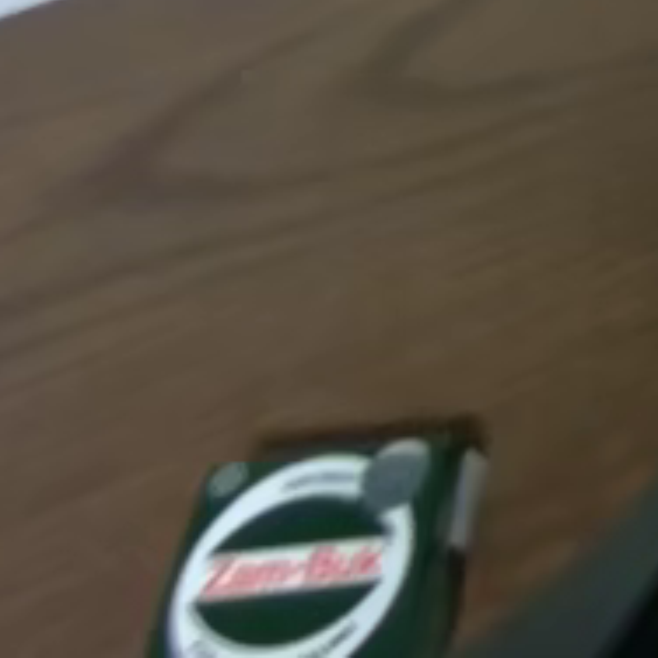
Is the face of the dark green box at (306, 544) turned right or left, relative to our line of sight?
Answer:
left
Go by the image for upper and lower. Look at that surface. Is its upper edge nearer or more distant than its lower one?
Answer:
more distant
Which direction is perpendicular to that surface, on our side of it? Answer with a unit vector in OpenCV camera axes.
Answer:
x=-0.45, y=-0.43, z=-0.78
